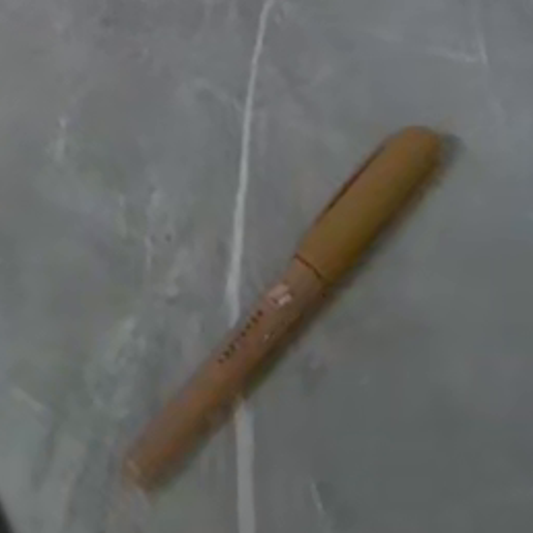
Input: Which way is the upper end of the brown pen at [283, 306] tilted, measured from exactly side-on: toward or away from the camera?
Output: Away from the camera
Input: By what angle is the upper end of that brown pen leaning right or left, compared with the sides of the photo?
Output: Right by 40°
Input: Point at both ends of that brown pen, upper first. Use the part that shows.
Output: [430, 128] and [134, 486]
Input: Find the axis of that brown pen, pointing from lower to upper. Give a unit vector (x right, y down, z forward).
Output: x=0.64, y=-0.72, z=0.26
